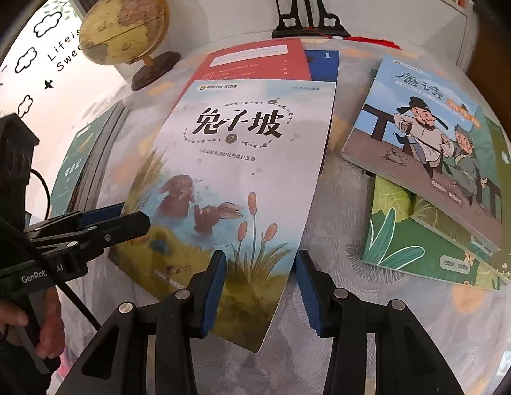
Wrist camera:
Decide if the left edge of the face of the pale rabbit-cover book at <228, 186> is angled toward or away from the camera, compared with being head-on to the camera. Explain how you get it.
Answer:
Normal (right, down, forward): [-0.22, -0.36, -0.91]
Result: away from the camera
